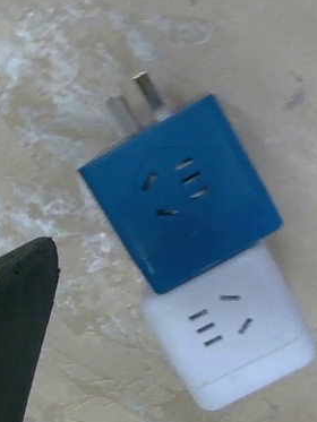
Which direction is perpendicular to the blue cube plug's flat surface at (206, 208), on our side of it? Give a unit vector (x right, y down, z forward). [-0.04, 0.25, -0.97]
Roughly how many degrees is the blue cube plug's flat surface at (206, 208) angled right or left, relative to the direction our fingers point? right by 4 deg
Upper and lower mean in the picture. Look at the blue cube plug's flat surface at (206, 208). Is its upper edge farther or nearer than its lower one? nearer
